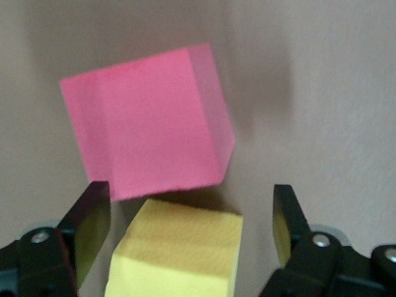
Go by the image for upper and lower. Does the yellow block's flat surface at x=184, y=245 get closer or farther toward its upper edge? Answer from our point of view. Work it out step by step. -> Normal (right, down, forward): x=0.11, y=-0.94, z=-0.32
Result: Farther.
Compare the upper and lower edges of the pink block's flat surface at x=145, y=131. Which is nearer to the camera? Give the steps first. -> Normal (right, down, forward): x=-0.20, y=0.30, z=-0.93
Result: Upper.
